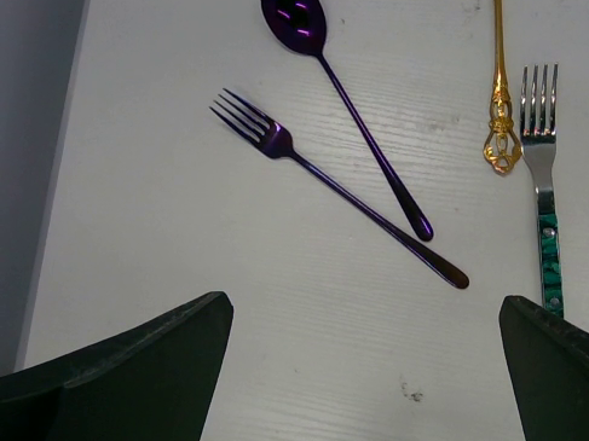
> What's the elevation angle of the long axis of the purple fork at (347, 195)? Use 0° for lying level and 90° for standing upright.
1 degree
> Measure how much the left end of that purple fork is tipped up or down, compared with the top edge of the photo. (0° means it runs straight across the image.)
up by 37 degrees
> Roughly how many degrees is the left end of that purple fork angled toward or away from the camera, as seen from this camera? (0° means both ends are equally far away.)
away from the camera by 12 degrees
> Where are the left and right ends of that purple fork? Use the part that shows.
(216, 98) and (468, 286)
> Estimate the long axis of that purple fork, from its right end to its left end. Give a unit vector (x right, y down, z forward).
(-0.77, -0.59, 0.24)
